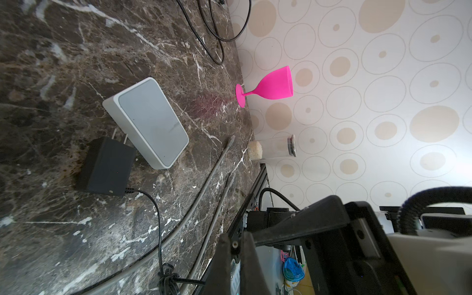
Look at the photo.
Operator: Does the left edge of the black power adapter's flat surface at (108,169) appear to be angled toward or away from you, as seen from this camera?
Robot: Toward
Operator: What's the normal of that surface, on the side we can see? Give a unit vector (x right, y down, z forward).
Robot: (0.88, -0.13, -0.45)
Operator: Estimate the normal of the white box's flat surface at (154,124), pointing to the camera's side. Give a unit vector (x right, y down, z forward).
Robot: (0.90, -0.12, -0.43)
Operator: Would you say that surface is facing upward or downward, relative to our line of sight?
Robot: Up
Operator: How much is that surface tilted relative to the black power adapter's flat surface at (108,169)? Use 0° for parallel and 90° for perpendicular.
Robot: 2°
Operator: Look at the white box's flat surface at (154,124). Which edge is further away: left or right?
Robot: Right
